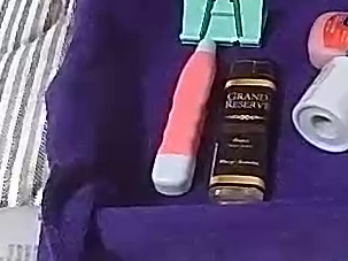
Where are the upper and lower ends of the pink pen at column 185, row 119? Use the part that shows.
column 205, row 44 and column 166, row 195
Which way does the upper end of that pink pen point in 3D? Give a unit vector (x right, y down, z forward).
[0.20, -0.76, 0.62]
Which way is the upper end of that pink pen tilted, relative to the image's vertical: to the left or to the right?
right
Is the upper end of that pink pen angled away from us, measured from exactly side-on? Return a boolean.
true
